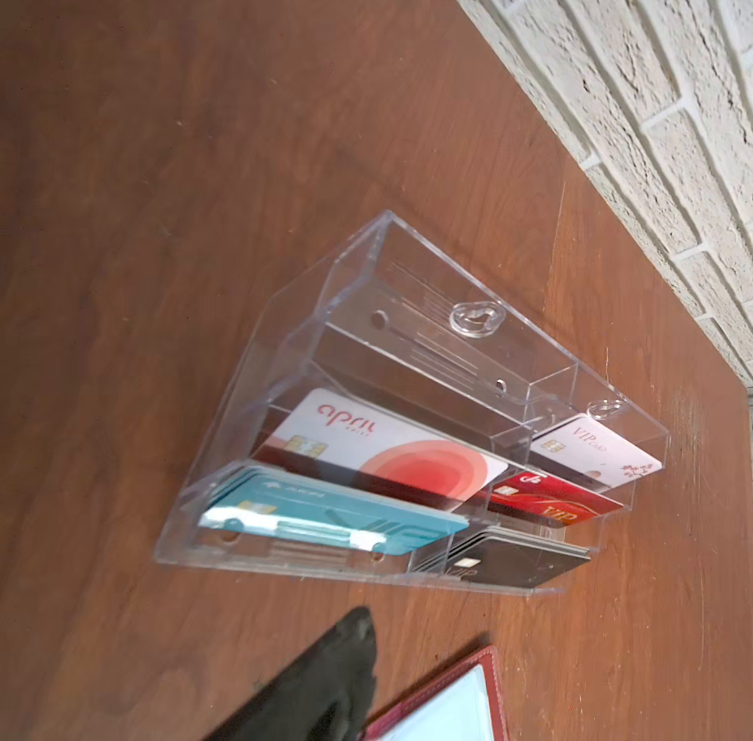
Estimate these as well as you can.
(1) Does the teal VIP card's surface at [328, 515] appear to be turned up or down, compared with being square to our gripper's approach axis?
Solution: down
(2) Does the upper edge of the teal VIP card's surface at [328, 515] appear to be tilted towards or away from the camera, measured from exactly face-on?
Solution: towards
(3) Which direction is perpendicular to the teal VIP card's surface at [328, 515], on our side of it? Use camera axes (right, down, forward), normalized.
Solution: (-0.15, 0.80, -0.58)
